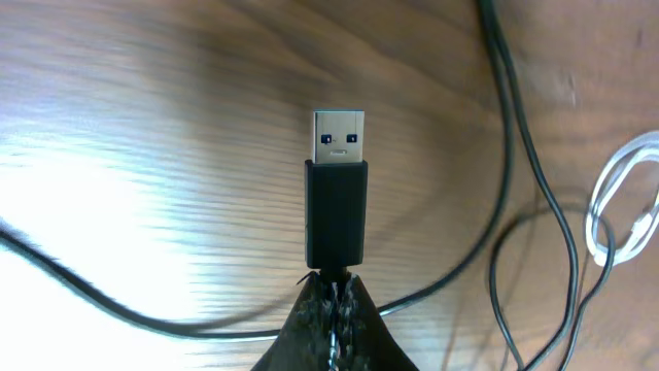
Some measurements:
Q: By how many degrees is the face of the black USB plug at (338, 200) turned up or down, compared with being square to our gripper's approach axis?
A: 17 degrees up.
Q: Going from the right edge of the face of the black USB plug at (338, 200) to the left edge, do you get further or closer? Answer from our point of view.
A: Closer.
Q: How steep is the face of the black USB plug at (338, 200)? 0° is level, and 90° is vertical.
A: 16 degrees.
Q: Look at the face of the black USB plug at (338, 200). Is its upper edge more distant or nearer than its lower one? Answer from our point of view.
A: Nearer.
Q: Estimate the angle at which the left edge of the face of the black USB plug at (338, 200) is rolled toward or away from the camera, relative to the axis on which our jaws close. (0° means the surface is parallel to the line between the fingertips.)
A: 13 degrees toward the camera.
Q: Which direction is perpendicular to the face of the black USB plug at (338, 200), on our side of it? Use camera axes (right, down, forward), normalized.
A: [0.22, 0.12, -0.97]
